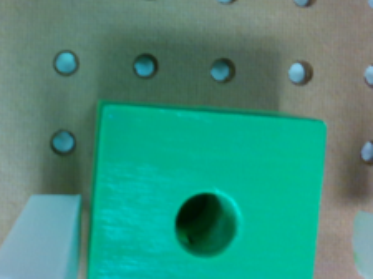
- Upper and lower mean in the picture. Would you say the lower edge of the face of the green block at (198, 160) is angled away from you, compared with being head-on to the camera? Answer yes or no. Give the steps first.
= Normal (right, down, forward): (0.18, 0.14, -0.97)
Result: Yes.
